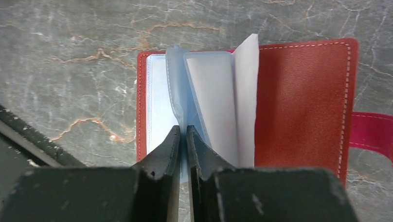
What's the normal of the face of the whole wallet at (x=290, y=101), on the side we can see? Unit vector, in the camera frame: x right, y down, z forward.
(-0.31, 0.08, -0.95)
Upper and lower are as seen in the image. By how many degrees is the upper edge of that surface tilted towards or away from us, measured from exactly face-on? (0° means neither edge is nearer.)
towards by 2°
